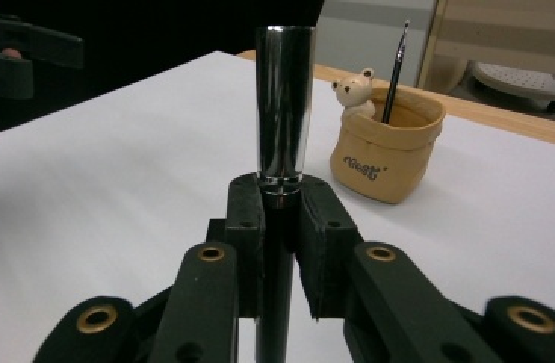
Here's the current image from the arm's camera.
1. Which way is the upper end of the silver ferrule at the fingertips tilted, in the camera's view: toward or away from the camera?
Toward.
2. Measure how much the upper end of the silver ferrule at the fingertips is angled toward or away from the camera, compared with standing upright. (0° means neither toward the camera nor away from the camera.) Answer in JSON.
{"direction": "away", "degrees": 17}
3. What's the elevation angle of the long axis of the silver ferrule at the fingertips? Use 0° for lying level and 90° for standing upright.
73°.
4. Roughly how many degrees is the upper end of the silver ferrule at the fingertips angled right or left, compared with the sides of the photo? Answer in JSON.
{"direction": "right", "degrees": 3}
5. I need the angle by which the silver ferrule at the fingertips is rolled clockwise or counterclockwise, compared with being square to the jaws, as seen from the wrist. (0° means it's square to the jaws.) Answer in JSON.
{"direction": "none", "degrees": 0}
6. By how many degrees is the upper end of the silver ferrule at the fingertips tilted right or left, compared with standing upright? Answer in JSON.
{"direction": "right", "degrees": 4}
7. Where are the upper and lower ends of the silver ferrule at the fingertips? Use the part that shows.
[288, 26] and [278, 206]
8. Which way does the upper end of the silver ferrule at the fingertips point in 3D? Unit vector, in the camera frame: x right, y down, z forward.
x=0.05, y=-0.92, z=-0.39
